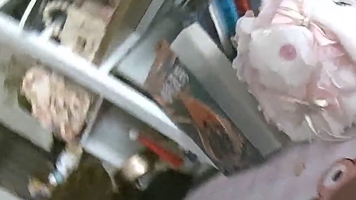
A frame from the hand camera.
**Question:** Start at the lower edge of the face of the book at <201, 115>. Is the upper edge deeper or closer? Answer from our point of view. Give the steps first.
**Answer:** Normal (right, down, forward): (-0.71, 0.58, -0.40)
Result: Closer

